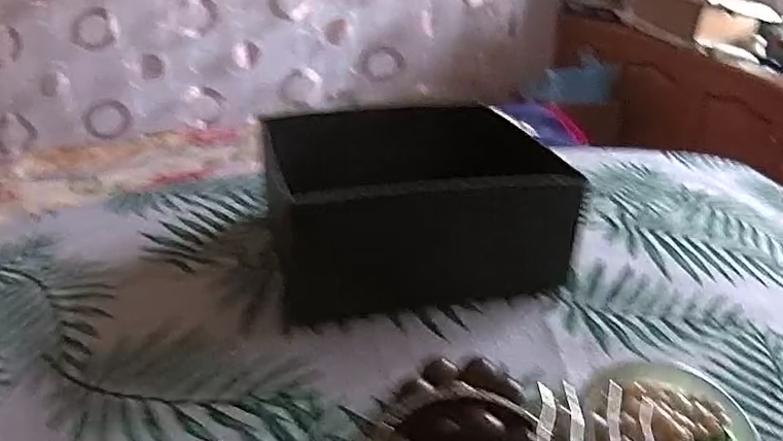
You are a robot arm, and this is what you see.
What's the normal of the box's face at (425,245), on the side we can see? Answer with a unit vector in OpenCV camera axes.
[0.27, 0.42, -0.86]
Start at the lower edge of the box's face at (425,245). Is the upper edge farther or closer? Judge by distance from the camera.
closer
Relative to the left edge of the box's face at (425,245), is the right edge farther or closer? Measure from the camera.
farther
